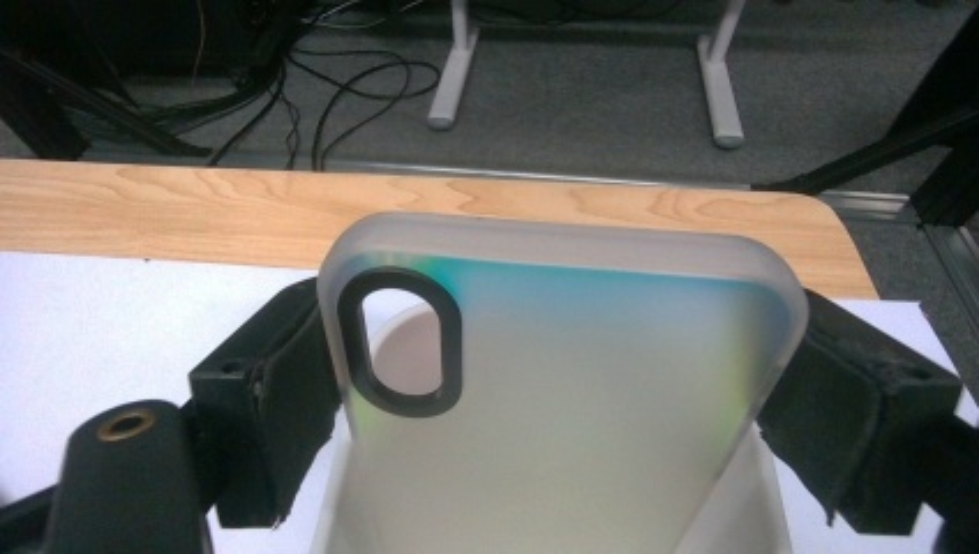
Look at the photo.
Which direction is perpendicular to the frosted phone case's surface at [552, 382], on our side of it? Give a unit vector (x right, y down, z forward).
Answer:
[-0.06, 0.51, -0.86]
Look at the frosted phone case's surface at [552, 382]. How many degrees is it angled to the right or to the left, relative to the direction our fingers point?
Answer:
To the left by 4°.
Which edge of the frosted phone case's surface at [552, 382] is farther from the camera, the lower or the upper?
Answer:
The lower edge.
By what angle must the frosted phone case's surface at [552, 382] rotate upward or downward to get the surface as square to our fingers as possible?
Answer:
Turn it upward by 13°.
